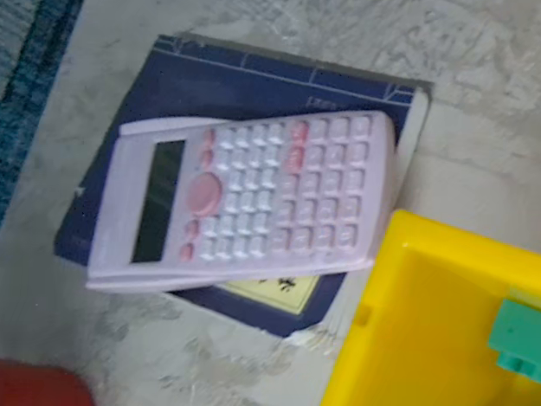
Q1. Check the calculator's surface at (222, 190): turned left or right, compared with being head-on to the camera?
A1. Left.

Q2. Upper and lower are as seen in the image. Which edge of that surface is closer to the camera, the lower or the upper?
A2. Lower.

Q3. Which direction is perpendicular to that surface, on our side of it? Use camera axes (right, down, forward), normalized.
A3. x=-0.70, y=-0.40, z=-0.60

